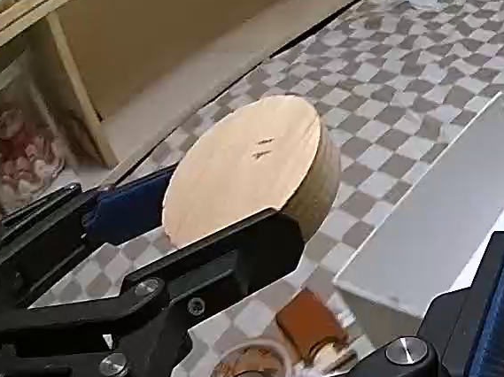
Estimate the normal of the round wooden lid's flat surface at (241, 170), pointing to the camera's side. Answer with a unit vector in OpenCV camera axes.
(-0.56, -0.62, -0.55)
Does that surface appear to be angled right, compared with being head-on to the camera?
nope
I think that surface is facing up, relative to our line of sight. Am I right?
yep
